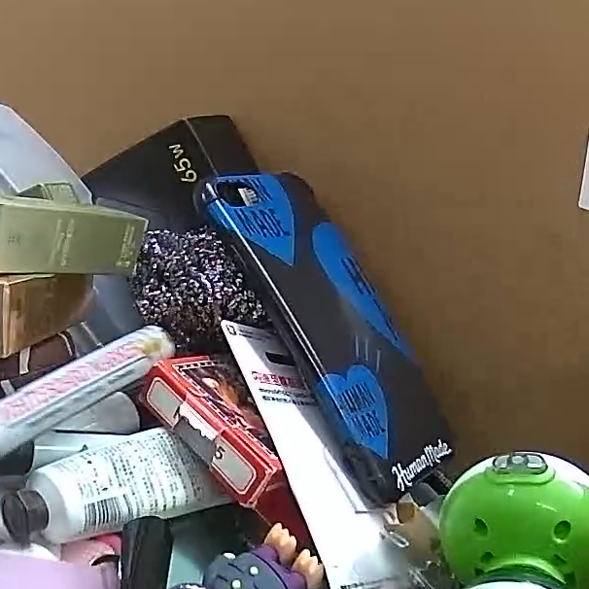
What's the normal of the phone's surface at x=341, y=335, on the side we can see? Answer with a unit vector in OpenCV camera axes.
(0.65, -0.50, -0.57)

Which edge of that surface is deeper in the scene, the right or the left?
the right edge

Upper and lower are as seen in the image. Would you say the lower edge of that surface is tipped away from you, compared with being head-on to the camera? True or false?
false

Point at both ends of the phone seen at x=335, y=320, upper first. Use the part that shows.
x=235, y=161 and x=422, y=487

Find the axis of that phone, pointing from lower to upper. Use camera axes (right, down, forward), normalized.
(-0.48, -0.86, 0.19)

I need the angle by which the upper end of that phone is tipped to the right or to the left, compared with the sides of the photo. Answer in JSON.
{"direction": "left", "degrees": 30}

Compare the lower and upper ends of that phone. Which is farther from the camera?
the upper end

